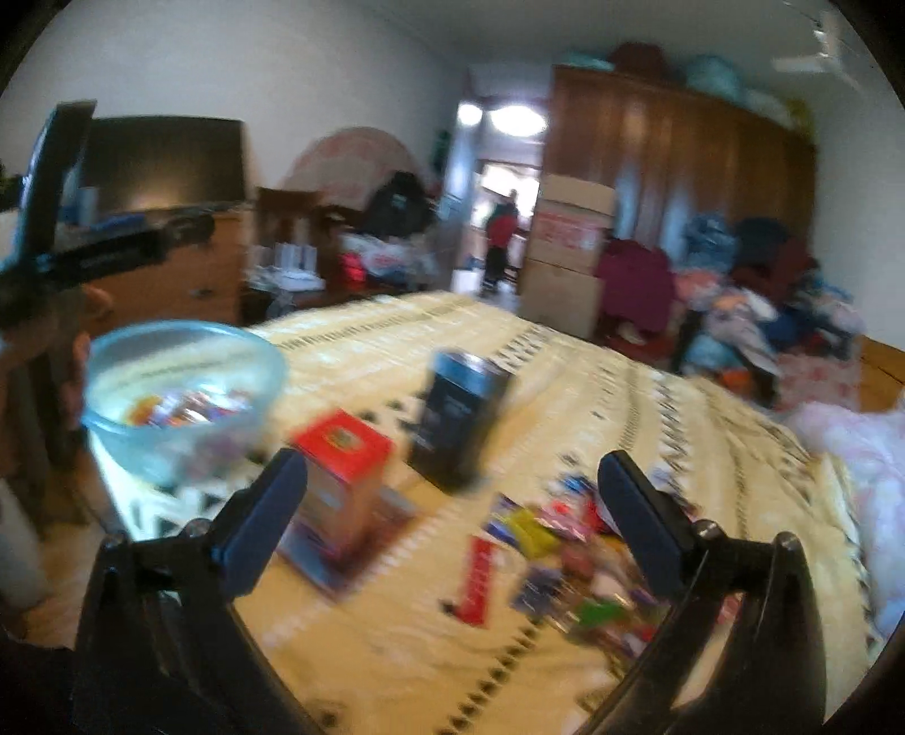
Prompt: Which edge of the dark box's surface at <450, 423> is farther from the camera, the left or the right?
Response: left

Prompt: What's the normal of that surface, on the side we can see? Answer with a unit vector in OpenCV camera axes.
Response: (-0.53, 0.06, -0.84)

